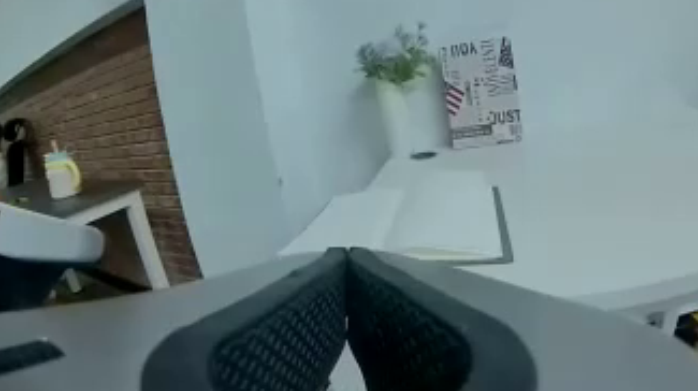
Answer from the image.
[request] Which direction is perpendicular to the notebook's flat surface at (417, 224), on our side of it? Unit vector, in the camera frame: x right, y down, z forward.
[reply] x=-0.20, y=-0.92, z=-0.32
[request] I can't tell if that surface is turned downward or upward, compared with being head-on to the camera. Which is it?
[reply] up
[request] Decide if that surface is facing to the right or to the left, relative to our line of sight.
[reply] left
